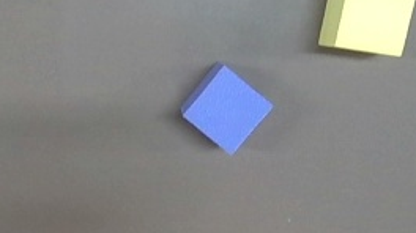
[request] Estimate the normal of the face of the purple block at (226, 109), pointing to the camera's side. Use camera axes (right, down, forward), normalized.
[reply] (0.05, 0.15, -0.99)
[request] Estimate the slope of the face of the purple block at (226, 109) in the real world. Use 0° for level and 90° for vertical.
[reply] 2 degrees
